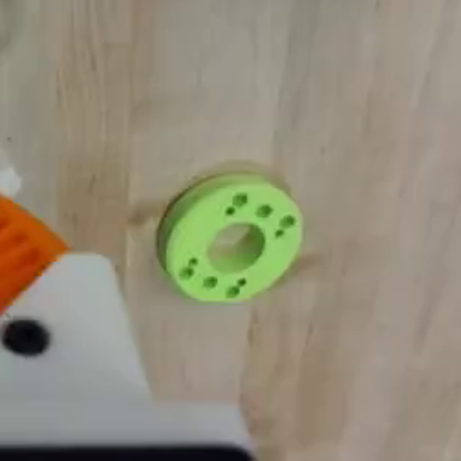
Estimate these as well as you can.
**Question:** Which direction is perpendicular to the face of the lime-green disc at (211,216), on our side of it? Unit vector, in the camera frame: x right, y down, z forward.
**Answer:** x=0.44, y=0.49, z=-0.75

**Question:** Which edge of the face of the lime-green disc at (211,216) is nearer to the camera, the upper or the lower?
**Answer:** the upper edge

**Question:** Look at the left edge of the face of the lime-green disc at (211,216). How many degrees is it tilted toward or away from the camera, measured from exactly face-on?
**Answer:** 29 degrees toward the camera

